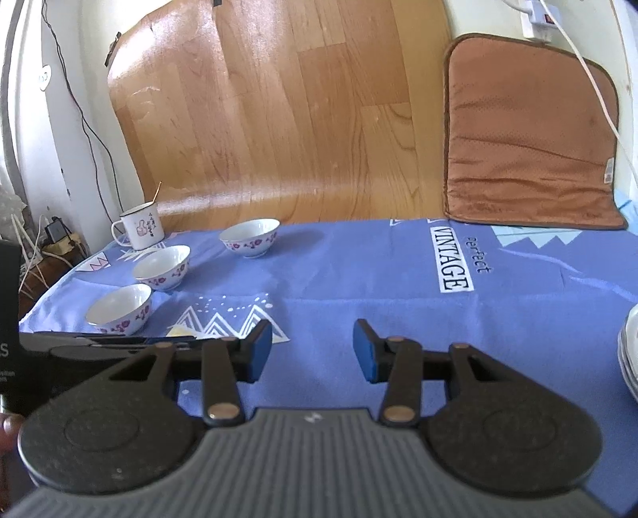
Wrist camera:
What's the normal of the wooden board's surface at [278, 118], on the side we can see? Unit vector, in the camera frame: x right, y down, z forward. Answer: x=-0.27, y=0.51, z=-0.82
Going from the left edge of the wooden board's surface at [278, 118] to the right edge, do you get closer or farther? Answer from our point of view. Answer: closer
